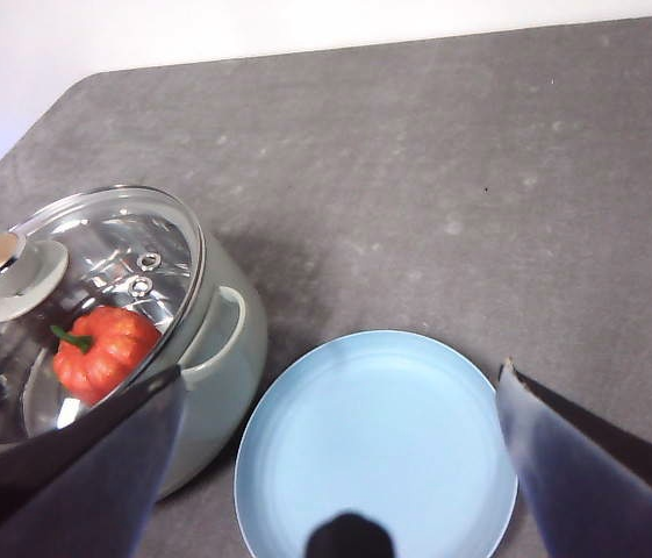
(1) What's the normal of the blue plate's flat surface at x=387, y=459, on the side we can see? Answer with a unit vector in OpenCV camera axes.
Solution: x=-0.33, y=-0.59, z=-0.74
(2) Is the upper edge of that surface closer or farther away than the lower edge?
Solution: farther away
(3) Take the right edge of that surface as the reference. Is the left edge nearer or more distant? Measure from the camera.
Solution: more distant
